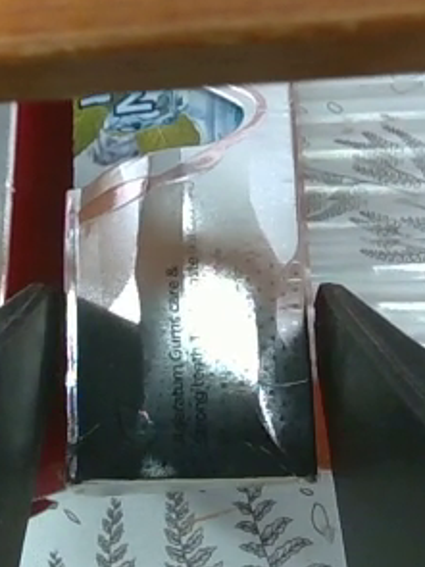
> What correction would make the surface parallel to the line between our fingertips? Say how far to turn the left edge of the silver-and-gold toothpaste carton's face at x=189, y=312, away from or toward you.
Turn it 4° toward me
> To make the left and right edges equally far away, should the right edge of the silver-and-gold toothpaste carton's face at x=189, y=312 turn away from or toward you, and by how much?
Turn it 5° away from me
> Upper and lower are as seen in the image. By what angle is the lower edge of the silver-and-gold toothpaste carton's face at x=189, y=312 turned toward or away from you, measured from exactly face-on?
8° toward
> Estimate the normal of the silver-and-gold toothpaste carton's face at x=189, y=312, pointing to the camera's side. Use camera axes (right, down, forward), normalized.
(-0.05, -0.17, -0.98)
